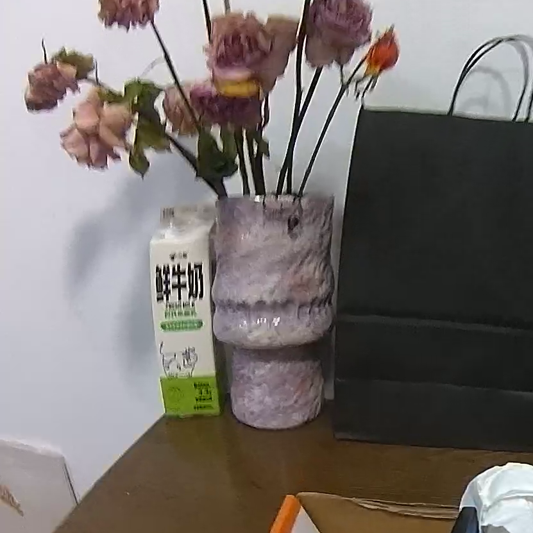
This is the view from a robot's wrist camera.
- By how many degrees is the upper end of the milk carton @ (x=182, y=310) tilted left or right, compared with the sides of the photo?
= 4° left
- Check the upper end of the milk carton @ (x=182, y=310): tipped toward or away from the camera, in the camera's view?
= Toward the camera
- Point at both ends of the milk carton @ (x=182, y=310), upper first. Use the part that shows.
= (x=180, y=201) and (x=194, y=417)
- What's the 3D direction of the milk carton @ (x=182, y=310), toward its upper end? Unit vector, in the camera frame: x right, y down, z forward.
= [-0.03, -1.00, -0.09]
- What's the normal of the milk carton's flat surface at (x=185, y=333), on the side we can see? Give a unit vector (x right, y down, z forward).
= [-0.11, 0.11, -0.99]
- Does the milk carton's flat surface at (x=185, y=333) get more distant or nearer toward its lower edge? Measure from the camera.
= More distant
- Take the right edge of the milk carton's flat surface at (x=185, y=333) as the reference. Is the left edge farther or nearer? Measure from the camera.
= Farther
